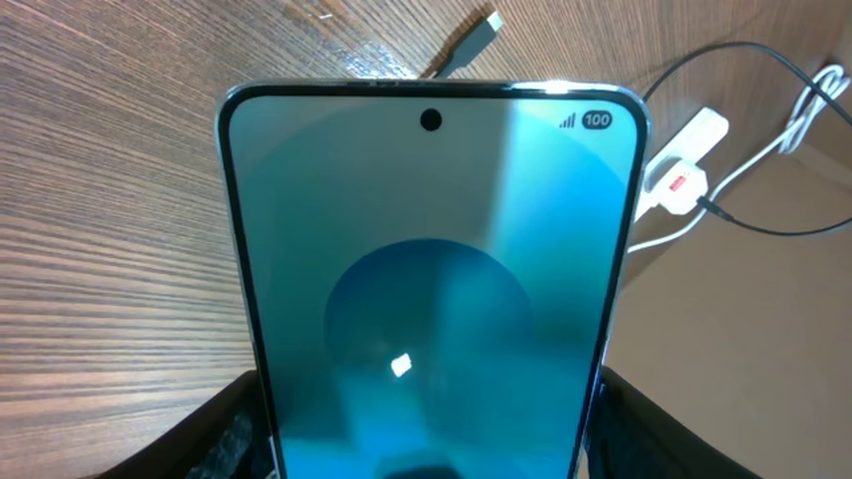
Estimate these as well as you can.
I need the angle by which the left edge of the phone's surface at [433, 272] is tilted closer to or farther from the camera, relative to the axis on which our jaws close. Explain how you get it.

Normal (right, down, forward): (0.00, 0.35, -0.94)
Line between the fingertips: (1.00, 0.01, 0.00)
Result: 0°

